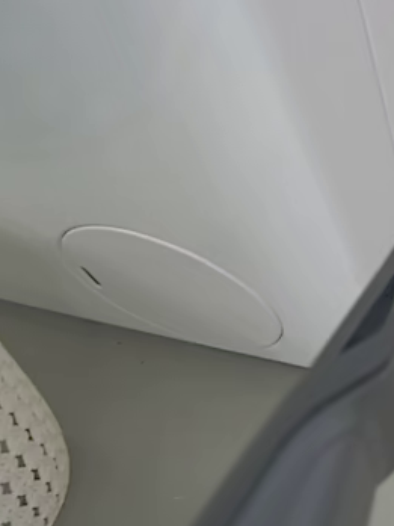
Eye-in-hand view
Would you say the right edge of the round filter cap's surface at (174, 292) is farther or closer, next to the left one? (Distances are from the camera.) closer
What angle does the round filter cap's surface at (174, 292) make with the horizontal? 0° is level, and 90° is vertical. 87°
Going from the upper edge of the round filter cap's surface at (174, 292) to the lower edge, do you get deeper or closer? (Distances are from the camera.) deeper
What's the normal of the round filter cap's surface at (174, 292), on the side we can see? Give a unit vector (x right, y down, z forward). x=-0.45, y=0.81, z=-0.38
